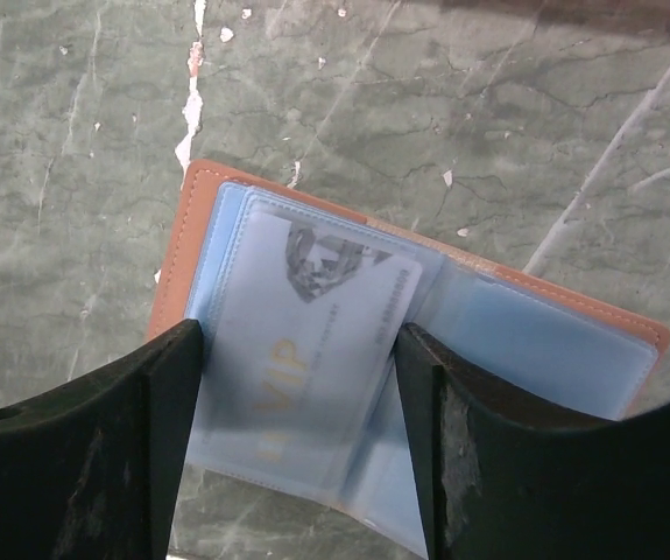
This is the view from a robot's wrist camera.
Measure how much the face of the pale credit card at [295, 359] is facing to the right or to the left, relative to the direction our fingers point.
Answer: 2 deg left
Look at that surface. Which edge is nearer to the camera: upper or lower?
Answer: upper
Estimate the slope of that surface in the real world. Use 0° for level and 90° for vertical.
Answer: 5 deg
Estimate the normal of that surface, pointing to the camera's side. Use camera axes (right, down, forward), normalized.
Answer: [0.01, 0.26, -0.97]
